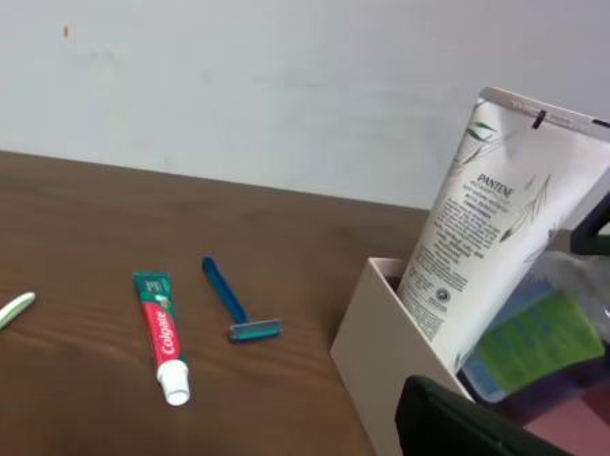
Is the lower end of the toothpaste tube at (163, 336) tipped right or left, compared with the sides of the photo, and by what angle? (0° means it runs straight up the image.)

11 degrees right

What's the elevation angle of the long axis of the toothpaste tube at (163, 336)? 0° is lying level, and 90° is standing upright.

0 degrees

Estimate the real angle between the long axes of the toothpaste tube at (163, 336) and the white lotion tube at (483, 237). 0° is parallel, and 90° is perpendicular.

87 degrees

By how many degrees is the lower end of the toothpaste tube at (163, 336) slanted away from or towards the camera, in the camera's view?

46 degrees towards

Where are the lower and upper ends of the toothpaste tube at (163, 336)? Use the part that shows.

(177, 405) and (150, 269)

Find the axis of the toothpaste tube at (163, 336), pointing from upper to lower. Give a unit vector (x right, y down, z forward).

(0.39, 0.51, -0.77)

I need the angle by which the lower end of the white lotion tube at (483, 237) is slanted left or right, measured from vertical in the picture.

31 degrees left

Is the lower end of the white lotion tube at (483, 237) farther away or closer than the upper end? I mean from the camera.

farther away

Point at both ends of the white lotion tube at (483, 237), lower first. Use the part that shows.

(415, 352) and (563, 101)

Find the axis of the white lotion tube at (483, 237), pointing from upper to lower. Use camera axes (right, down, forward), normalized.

(-0.31, 0.88, 0.36)

